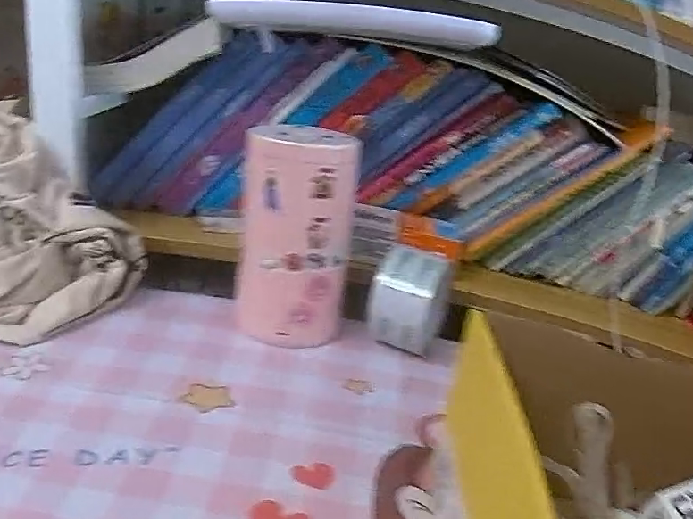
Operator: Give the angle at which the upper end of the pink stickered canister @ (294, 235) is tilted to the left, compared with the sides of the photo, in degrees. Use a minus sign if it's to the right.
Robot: -3
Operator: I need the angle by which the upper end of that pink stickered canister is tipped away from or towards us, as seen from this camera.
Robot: 18 deg towards us
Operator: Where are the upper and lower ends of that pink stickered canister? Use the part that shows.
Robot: (299, 125) and (289, 347)
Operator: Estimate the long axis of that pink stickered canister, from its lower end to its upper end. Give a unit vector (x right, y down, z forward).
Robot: [0.09, -0.94, -0.33]
